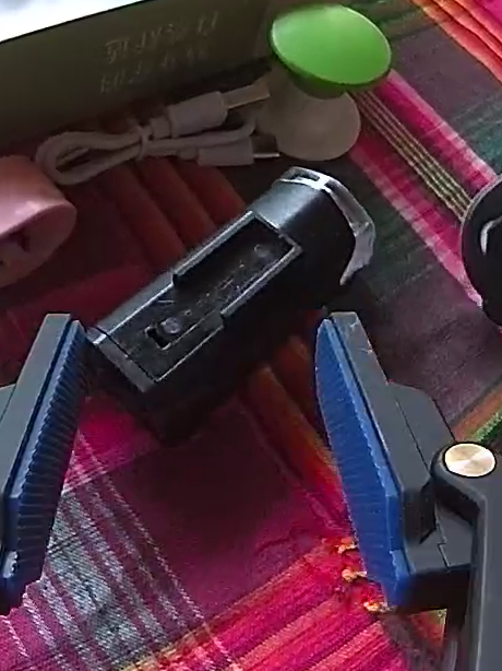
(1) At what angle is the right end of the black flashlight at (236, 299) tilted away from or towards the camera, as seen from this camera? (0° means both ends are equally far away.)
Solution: away from the camera by 25 deg
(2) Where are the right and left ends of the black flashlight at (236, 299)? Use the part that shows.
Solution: (350, 193) and (119, 400)
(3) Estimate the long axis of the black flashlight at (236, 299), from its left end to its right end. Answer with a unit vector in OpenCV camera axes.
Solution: x=0.67, y=-0.64, z=0.38
